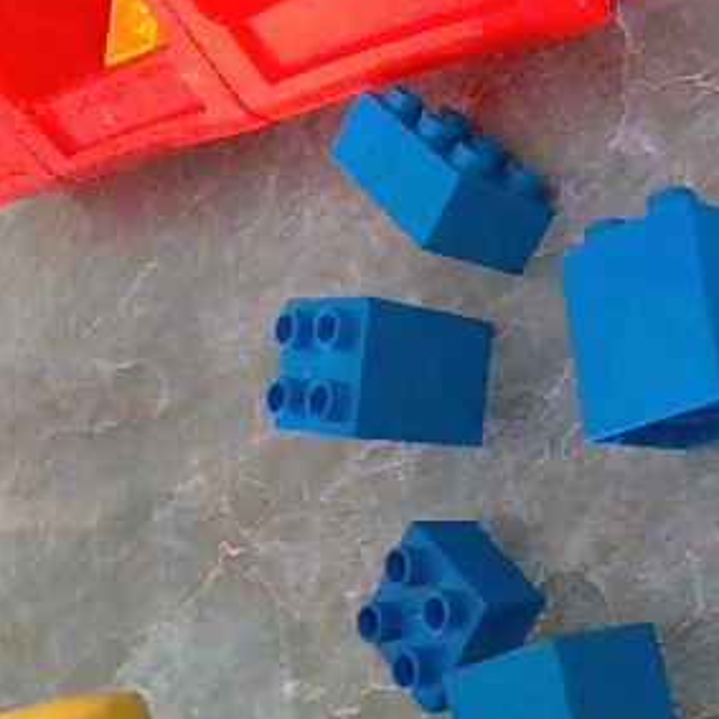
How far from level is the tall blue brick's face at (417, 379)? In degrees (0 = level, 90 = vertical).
90°

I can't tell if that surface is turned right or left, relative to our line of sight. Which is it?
Right

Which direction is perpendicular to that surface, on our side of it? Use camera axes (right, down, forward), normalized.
[0.60, 0.01, -0.80]

